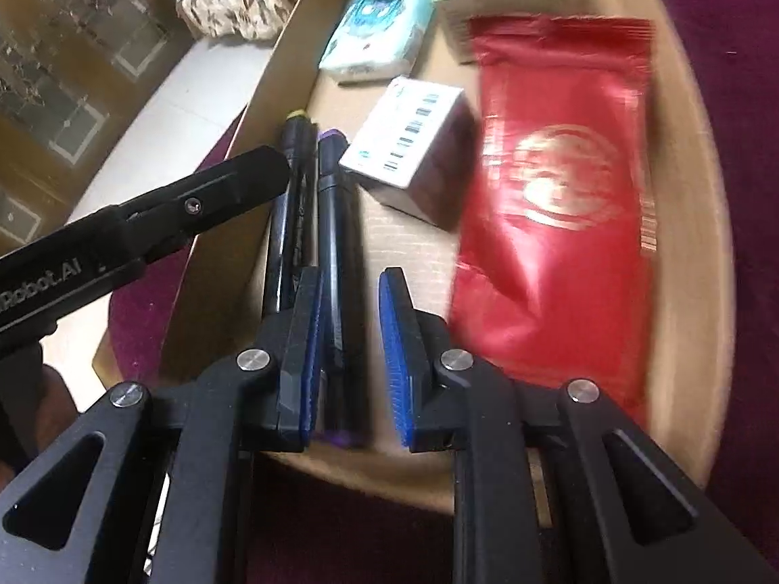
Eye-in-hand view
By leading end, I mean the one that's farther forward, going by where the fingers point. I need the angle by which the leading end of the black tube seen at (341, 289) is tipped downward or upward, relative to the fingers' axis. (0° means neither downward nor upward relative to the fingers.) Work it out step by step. Ends: upper (329, 130); lower (354, 446)
Axis, lower to upper (right, down, forward): x=-0.12, y=-0.94, z=0.31
Fingers: x=-0.10, y=-0.52, z=0.85
Result: 40° upward
